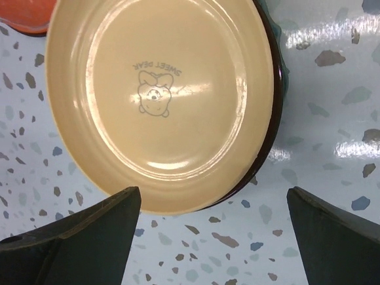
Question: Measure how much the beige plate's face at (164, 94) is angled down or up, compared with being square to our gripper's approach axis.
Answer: up by 34°

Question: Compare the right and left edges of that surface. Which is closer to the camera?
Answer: the right edge

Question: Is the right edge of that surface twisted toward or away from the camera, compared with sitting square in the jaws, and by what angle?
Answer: toward the camera by 23°

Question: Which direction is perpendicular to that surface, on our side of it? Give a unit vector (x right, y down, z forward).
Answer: [-0.48, 0.19, -0.86]

